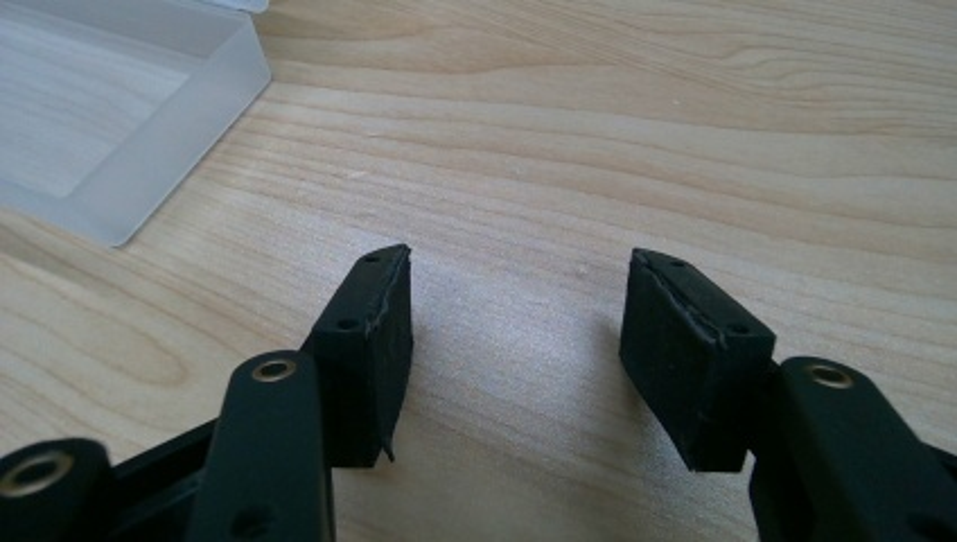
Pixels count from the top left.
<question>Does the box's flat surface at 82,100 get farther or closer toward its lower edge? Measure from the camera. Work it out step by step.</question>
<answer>Normal (right, down, forward): (0.02, -0.49, -0.87)
Result: closer</answer>
